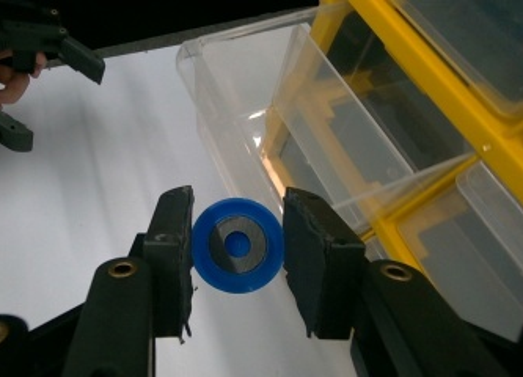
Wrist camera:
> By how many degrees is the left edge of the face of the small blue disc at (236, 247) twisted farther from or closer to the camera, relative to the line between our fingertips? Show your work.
Normal (right, down, forward): (0.11, -0.15, -0.98)
Line between the fingertips: (0.98, 0.01, 0.17)
Result: Farther by 3°.
